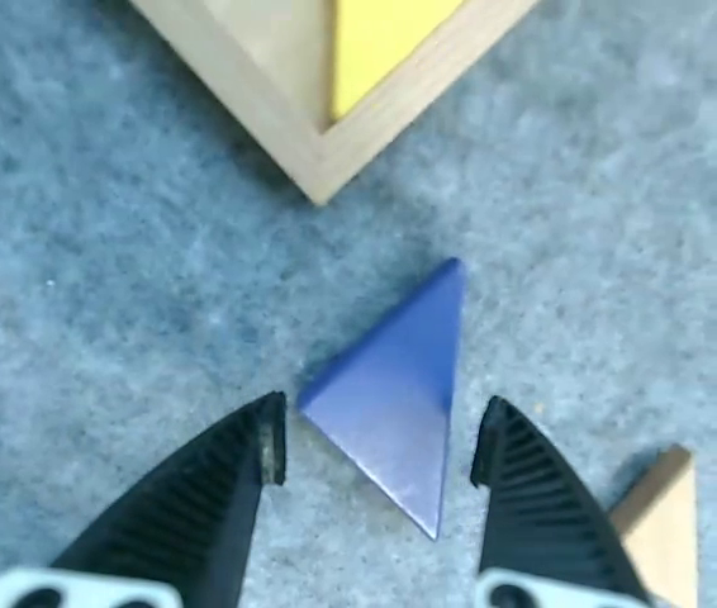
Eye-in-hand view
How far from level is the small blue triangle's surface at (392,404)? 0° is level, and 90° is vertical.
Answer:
1°.
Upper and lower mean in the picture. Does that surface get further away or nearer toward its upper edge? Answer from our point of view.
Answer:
Nearer.
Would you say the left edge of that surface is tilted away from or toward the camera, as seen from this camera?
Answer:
Toward.
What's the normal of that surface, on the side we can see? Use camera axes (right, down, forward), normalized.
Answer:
[0.15, 0.23, -0.96]
